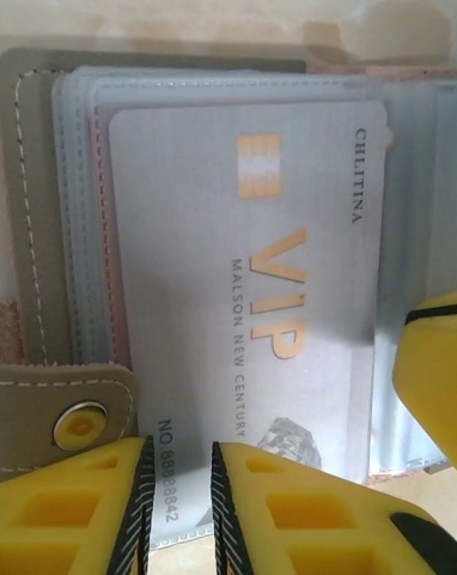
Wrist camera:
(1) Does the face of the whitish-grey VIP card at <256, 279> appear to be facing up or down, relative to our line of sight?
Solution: Down
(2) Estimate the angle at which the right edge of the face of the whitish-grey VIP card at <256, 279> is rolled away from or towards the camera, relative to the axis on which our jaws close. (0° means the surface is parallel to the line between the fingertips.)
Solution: 20° away from the camera
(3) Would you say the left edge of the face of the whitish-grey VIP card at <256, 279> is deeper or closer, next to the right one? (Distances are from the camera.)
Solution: Closer
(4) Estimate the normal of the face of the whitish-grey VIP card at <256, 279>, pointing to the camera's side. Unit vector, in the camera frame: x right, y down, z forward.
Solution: (0.42, 0.22, -0.88)
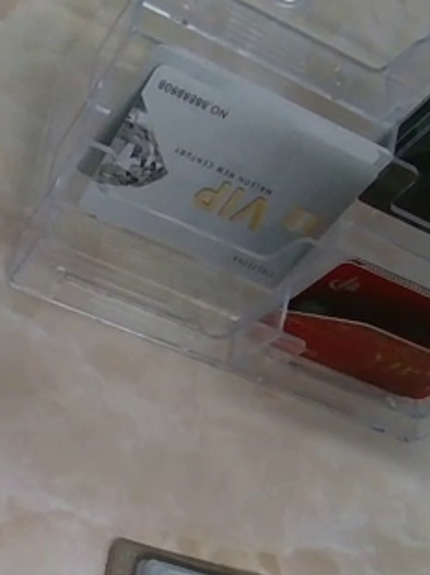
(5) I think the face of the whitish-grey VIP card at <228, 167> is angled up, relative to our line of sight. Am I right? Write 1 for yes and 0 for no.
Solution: 0
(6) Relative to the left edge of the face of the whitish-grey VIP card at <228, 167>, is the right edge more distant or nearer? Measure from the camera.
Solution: More distant
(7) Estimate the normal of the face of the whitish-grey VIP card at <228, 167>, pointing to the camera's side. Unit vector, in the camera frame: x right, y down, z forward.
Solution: (0.21, 0.59, -0.78)
